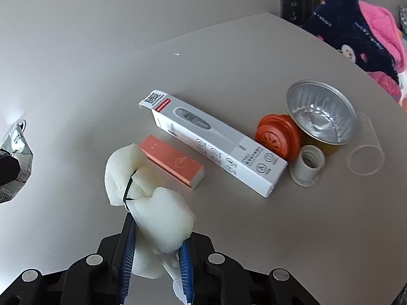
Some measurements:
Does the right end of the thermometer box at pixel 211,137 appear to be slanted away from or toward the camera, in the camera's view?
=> Toward
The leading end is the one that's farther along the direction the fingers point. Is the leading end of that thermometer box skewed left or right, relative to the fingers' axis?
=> Left
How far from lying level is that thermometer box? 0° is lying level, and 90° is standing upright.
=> 1°
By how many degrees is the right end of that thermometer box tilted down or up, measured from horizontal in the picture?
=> 33° down
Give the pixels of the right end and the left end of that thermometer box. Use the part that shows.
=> 277,183 and 143,96
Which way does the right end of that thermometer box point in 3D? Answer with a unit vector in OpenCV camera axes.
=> [0.75, 0.52, -0.40]
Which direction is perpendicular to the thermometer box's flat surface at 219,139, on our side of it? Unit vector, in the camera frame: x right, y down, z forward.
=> [-0.10, -0.52, -0.85]
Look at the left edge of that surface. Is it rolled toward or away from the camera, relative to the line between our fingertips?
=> Away
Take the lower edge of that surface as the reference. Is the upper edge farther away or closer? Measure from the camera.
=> Farther away
